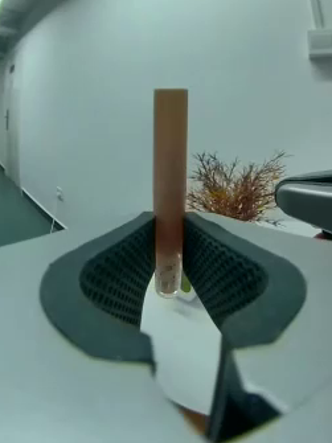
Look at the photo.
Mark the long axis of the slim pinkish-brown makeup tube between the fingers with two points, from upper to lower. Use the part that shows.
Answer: [172, 89] and [166, 296]
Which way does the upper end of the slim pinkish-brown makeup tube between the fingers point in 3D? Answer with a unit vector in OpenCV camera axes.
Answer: x=0.02, y=-0.82, z=-0.57
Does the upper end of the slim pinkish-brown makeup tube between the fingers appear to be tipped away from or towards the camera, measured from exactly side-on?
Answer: Towards
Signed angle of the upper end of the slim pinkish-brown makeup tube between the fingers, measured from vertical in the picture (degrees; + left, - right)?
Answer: -1
